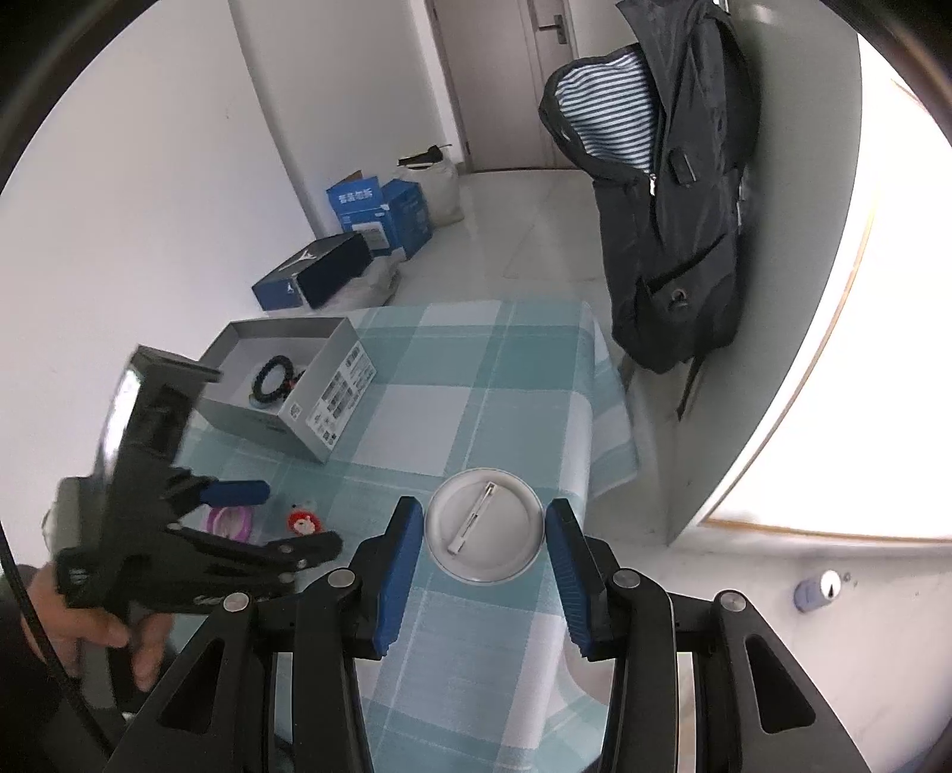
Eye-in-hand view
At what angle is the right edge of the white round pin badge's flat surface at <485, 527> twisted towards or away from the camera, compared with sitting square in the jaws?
1 degree away.

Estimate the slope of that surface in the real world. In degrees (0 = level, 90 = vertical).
17 degrees.

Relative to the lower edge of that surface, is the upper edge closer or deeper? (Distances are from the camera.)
Deeper.

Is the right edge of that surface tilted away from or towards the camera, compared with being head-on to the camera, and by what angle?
1 degree away.

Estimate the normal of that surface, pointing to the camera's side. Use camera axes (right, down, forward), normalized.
x=0.00, y=-0.53, z=-0.85

